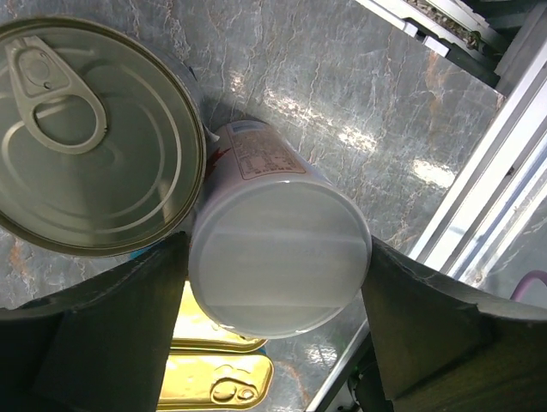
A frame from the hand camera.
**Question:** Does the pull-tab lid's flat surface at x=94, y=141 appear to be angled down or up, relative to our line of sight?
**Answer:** down

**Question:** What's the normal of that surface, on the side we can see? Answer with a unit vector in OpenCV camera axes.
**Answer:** x=0.19, y=0.41, z=-0.89

